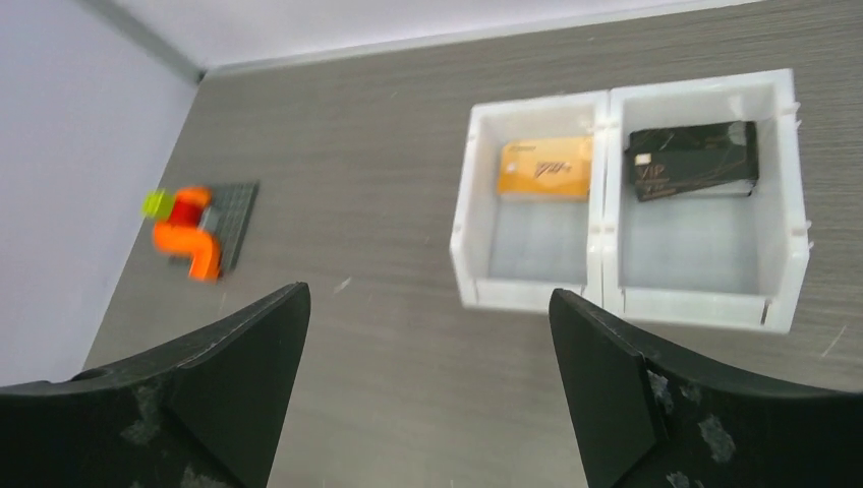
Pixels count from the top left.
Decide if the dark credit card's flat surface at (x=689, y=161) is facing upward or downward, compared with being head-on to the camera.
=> up
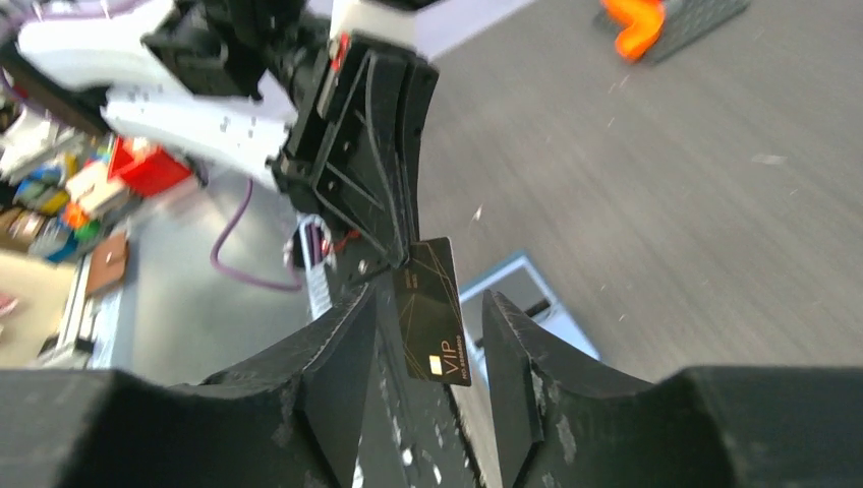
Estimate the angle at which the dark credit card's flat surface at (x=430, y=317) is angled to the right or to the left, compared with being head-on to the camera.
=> 42 deg left
